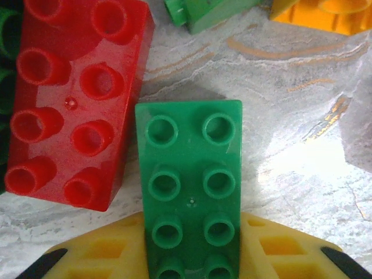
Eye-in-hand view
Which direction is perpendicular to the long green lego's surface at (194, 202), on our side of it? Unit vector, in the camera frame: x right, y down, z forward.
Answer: [0.02, 0.20, -0.98]
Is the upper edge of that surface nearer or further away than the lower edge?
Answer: Nearer
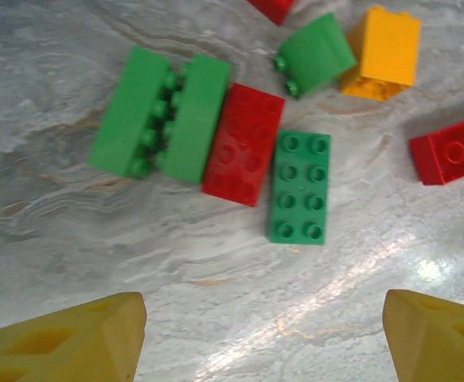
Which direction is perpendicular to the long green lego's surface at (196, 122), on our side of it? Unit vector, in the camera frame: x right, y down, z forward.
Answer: [0.04, 0.00, -1.00]
